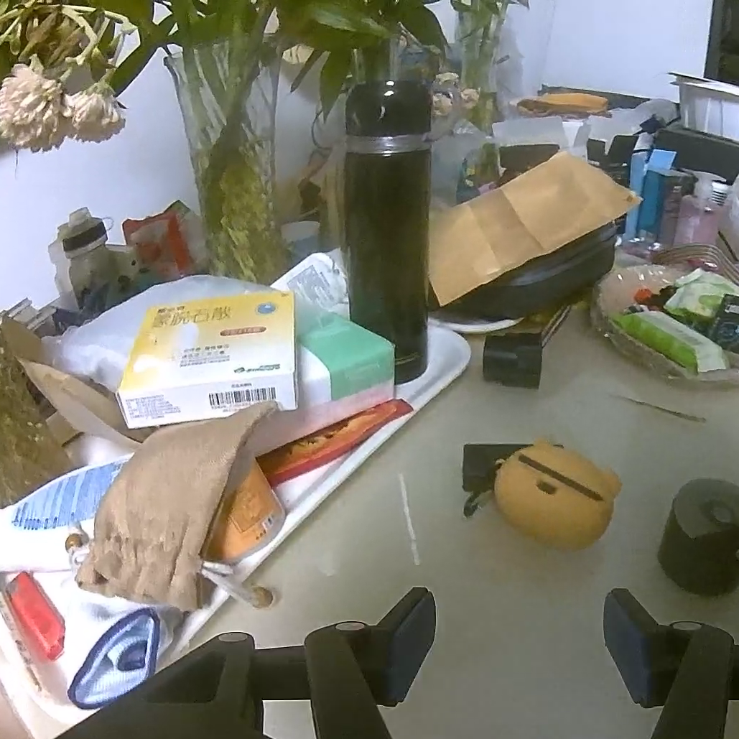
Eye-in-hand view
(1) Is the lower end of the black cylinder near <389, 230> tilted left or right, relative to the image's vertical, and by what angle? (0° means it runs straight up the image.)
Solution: 3 degrees right.
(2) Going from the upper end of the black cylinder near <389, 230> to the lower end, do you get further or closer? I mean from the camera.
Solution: Further.
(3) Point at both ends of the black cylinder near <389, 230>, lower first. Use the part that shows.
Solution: <399, 382> and <385, 81>
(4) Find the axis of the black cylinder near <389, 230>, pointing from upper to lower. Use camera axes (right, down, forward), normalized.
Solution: [0.11, 0.86, 0.49]
